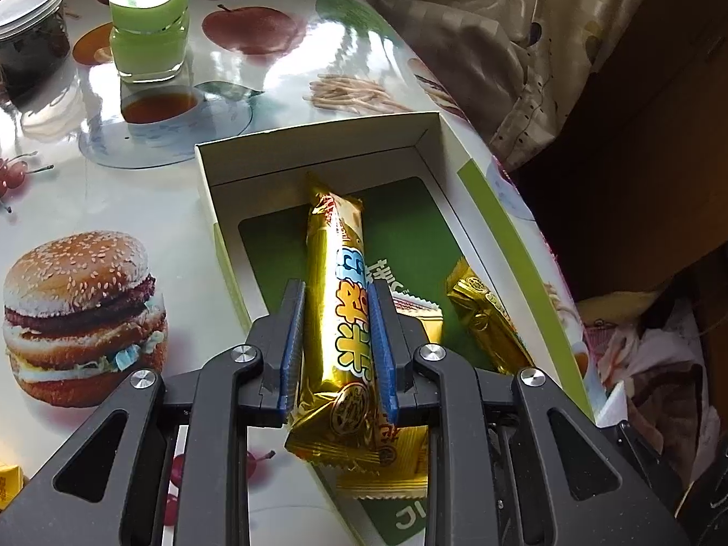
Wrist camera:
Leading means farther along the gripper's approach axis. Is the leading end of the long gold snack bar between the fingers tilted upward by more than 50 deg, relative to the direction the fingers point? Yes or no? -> no
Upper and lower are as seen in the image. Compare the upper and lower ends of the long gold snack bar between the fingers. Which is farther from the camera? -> upper
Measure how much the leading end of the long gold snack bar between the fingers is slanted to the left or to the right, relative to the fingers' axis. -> 1 deg right
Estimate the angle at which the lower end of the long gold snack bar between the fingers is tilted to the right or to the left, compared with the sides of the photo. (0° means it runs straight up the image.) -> 0 deg
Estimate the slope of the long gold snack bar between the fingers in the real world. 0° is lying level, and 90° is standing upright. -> 16 deg
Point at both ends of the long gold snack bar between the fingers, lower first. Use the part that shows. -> <335, 471> and <337, 181>
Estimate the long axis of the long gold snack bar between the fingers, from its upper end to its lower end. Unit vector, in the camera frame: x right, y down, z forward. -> [0.05, 0.81, -0.58]
